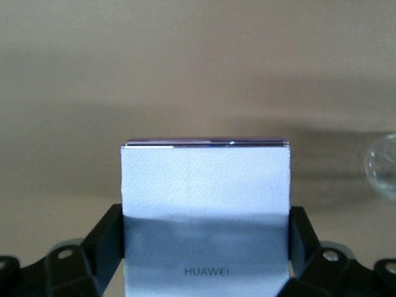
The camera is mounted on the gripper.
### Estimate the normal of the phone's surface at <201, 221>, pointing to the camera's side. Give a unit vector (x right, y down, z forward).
x=-0.12, y=0.17, z=-0.98

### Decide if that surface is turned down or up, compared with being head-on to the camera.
Down.

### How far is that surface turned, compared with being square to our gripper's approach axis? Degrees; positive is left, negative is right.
1

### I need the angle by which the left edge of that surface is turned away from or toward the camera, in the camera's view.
6 degrees away.

